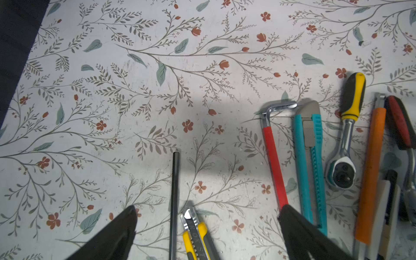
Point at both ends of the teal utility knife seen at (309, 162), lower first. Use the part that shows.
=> (314, 232) and (305, 101)
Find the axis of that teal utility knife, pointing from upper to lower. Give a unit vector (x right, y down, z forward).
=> x=-0.03, y=0.99, z=-0.15
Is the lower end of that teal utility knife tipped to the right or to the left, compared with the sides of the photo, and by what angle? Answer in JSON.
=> {"direction": "right", "degrees": 4}
